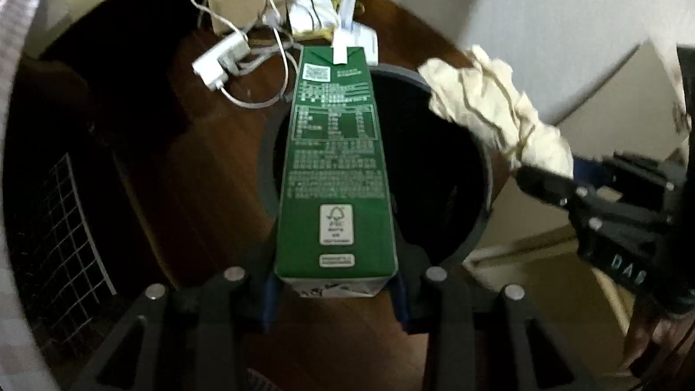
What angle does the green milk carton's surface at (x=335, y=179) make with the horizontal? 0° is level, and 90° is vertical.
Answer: 16°.
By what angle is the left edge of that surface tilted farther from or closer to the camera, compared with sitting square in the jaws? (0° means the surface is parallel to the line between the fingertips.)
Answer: 1° closer.
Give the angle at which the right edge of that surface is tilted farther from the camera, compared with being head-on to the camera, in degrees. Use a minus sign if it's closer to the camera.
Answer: 2
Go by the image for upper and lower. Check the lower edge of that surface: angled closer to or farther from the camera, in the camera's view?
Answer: Closer.
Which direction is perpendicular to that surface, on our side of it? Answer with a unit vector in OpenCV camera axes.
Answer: [0.07, -0.51, -0.86]
